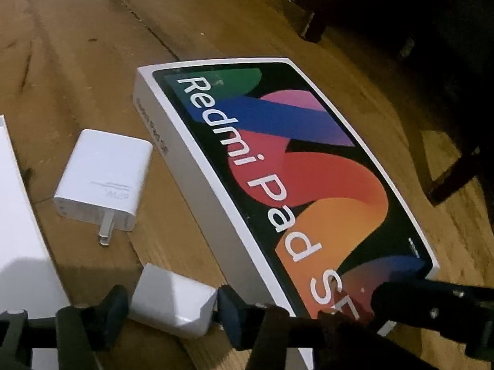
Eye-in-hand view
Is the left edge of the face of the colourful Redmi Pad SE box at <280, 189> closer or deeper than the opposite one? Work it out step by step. Normal (right, down, forward): (0.36, -0.55, -0.75)
Result: Closer.
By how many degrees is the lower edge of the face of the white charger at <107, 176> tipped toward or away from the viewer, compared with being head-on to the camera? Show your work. Normal (right, down, forward): (0.37, -0.54, -0.76)
Result: Toward the viewer by 34°.
